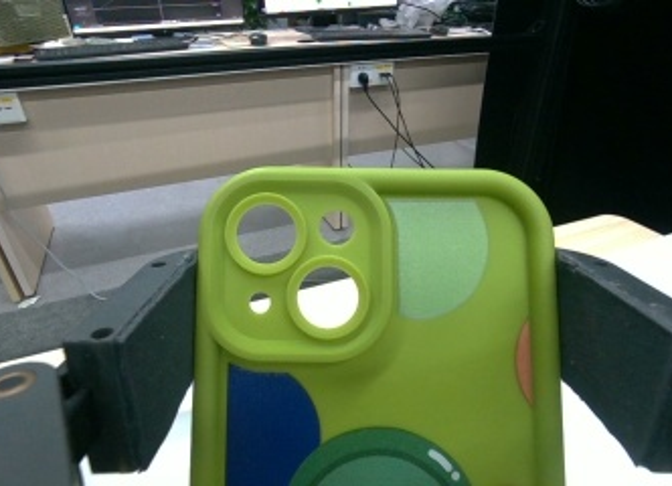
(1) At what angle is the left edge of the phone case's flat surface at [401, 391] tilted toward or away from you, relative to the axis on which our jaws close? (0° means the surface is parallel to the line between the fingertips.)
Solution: 1 degree away
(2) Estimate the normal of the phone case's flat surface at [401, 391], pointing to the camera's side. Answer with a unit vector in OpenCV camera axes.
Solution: x=-0.02, y=-0.09, z=-1.00
